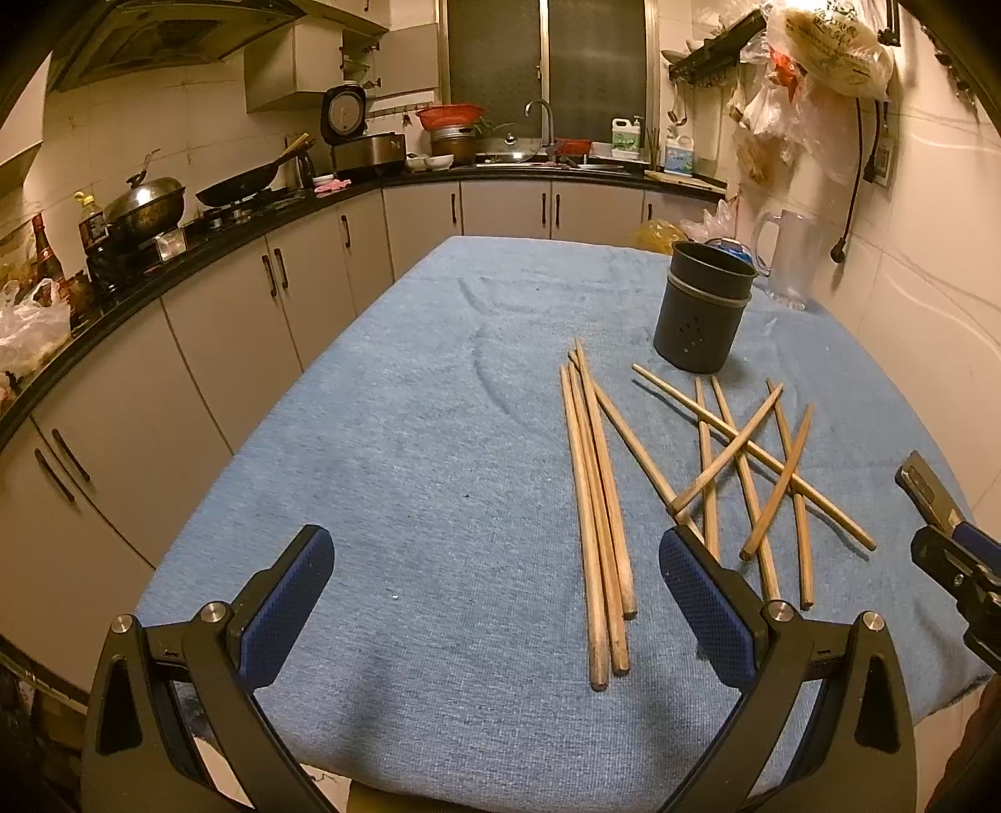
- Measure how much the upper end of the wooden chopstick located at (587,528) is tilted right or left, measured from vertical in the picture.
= 7 degrees left.
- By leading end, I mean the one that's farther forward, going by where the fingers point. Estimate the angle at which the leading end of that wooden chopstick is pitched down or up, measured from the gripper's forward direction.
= 24 degrees up.
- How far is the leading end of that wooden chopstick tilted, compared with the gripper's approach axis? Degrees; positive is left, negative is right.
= -3
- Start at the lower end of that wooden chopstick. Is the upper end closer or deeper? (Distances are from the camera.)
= Deeper.
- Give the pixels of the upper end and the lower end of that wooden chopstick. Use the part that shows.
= (563,365) and (601,690)
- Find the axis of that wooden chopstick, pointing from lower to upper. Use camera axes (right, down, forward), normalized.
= [0.04, -0.60, 0.80]
